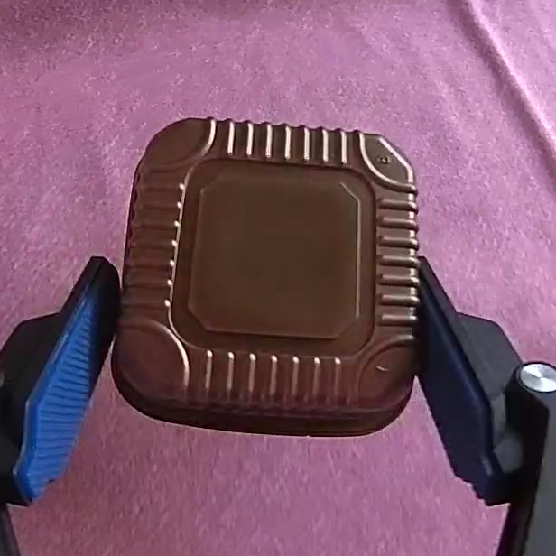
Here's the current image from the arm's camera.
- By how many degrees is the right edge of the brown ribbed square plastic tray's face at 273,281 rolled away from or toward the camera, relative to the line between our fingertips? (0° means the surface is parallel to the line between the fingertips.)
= 0°.
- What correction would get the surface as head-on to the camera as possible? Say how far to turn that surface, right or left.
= Turn it 2° left.
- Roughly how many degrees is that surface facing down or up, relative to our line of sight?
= 12° up.
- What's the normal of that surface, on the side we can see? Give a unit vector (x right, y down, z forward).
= [0.05, -0.21, -0.98]
